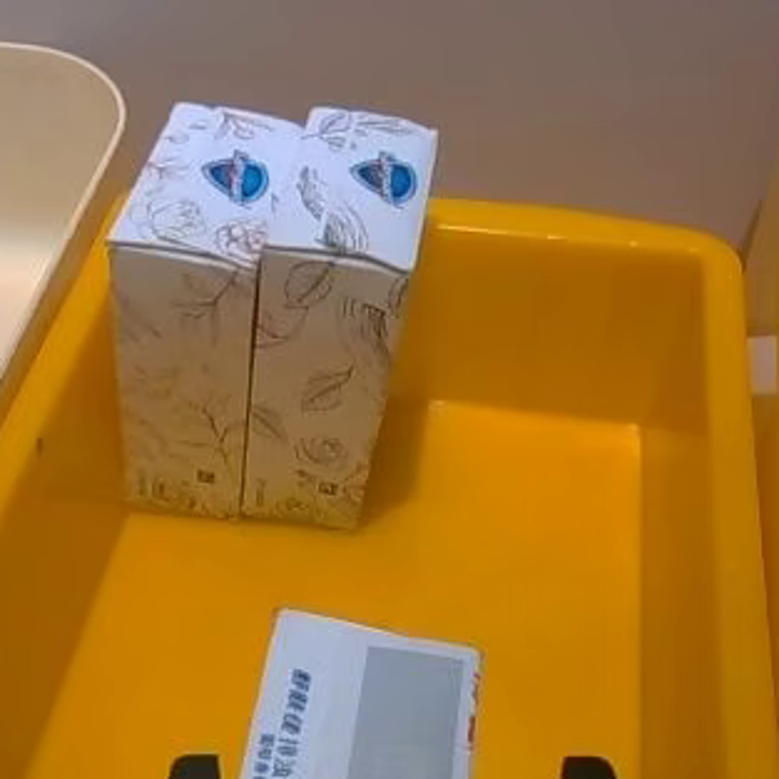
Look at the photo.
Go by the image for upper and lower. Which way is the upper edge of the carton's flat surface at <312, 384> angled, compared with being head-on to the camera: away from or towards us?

towards

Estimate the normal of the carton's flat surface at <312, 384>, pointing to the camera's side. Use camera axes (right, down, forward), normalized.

x=-0.09, y=0.67, z=-0.73

